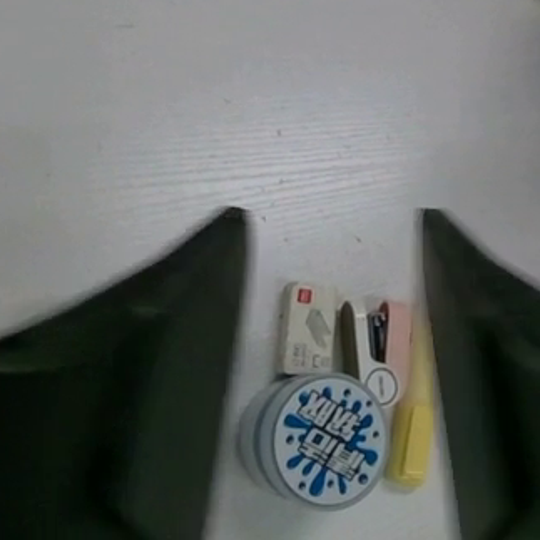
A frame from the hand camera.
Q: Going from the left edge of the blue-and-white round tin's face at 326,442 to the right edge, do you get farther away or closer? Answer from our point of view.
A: Farther away
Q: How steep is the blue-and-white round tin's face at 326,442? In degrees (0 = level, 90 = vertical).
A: 4°
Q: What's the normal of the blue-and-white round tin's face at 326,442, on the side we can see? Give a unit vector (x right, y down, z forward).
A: [0.18, -0.21, -0.96]
